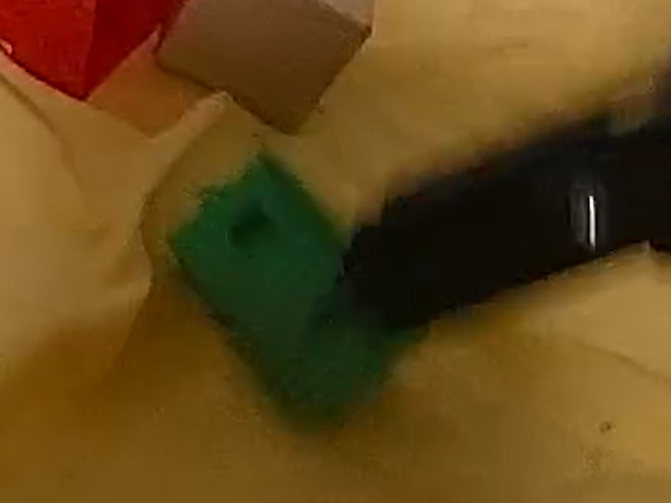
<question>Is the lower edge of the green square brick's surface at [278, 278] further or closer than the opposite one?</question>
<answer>closer</answer>
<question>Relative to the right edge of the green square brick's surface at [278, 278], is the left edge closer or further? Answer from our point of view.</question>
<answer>closer</answer>
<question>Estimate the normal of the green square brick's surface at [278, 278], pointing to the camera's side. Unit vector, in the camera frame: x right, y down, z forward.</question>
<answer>x=0.17, y=-0.56, z=-0.81</answer>
